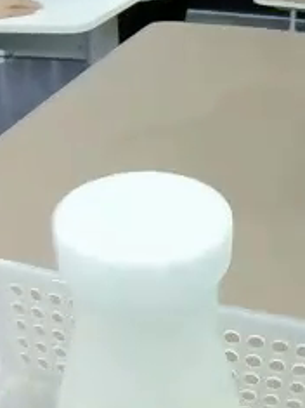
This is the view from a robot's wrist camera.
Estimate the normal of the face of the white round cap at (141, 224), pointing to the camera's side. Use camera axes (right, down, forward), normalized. (0.00, -0.86, -0.51)
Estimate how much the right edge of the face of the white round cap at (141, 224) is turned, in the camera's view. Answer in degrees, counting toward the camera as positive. 1
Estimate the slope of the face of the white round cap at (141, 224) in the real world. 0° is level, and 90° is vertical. 1°.
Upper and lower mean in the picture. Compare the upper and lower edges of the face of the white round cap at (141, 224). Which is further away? Upper.
